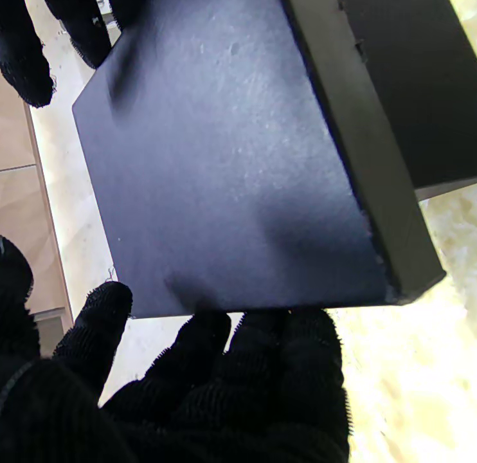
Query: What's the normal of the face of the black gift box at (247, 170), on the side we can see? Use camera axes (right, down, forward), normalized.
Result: [-0.62, 0.18, -0.77]
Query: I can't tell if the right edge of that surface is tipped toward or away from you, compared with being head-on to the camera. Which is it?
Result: Toward.
